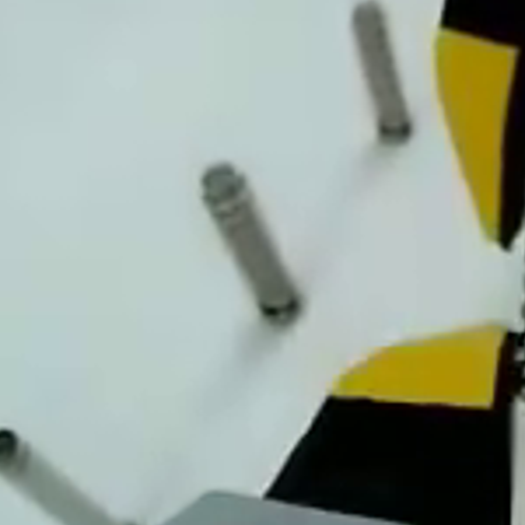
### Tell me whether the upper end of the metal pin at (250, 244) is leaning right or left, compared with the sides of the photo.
Left

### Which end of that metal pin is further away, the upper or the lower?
Lower

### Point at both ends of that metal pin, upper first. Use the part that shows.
(215, 166) and (288, 319)

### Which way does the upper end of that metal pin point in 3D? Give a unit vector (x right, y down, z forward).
[-0.30, -0.64, -0.70]

